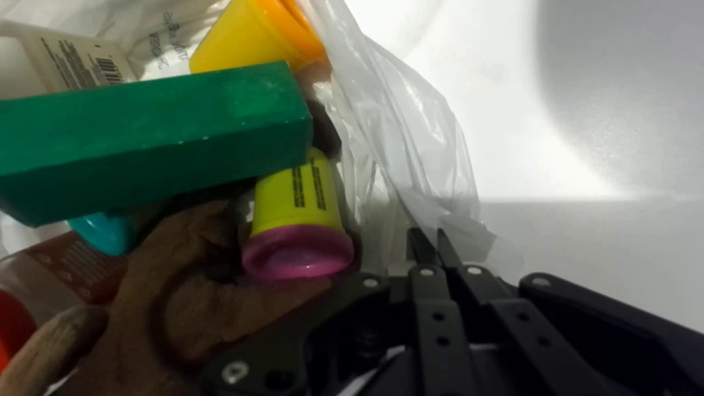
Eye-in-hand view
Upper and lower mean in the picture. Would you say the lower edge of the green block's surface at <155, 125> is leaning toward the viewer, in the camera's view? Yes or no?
Yes
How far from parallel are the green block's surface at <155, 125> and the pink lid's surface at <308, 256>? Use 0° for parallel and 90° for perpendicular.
72°
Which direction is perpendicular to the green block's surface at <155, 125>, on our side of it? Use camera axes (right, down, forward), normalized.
[0.21, -0.45, -0.87]
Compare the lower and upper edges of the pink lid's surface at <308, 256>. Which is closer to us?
The upper edge
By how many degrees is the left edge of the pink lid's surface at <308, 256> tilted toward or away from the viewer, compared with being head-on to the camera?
5° toward the viewer
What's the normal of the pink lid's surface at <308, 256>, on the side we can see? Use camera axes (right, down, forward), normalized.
[0.12, 0.72, -0.69]
